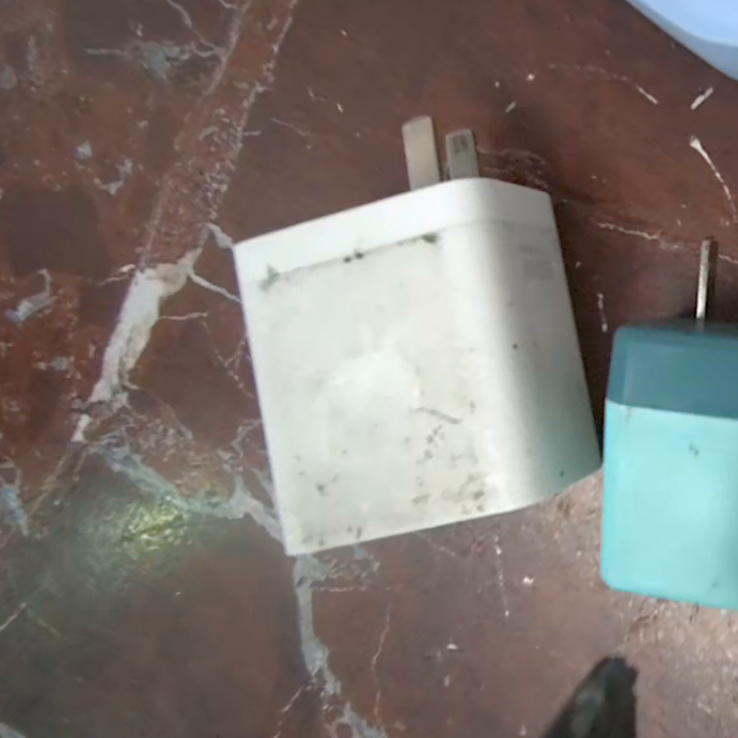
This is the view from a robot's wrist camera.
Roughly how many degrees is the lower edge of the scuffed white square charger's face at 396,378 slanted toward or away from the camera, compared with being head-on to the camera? Away from the camera by 7°.
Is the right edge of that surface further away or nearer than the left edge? Nearer.
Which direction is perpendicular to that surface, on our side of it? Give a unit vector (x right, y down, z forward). [-0.65, 0.08, -0.76]
